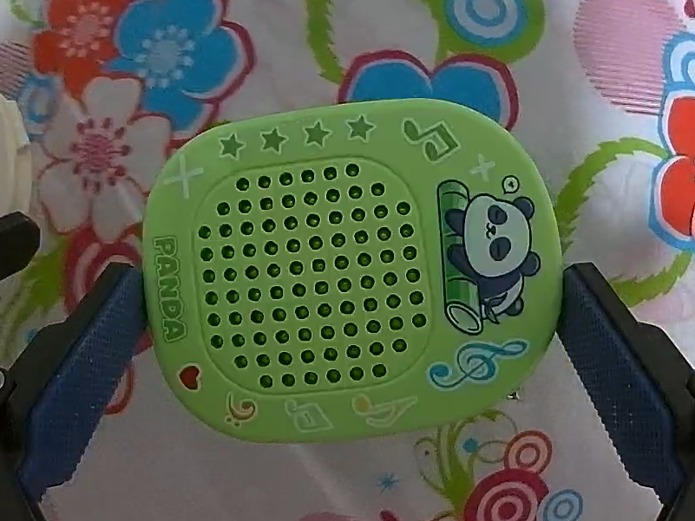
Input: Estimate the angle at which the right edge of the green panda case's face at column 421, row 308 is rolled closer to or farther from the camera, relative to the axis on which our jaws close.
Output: 2 deg closer to the camera
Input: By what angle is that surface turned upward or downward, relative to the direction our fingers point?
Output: 30 deg upward
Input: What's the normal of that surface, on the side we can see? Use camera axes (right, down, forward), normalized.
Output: [-0.05, 0.00, -1.00]
